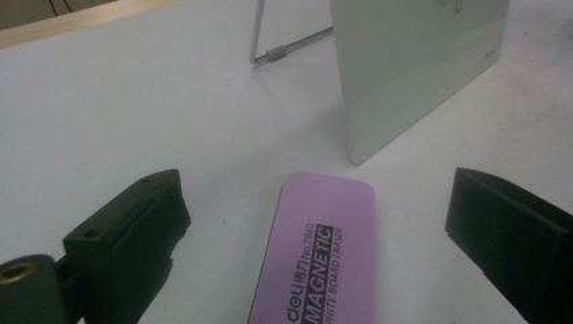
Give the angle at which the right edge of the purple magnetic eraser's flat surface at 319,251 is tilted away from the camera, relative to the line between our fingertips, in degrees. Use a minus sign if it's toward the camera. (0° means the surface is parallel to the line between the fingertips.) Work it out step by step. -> Normal (right, down, forward): (0.03, -0.62, -0.78)
Line between the fingertips: (1.00, 0.00, 0.00)
Result: 2
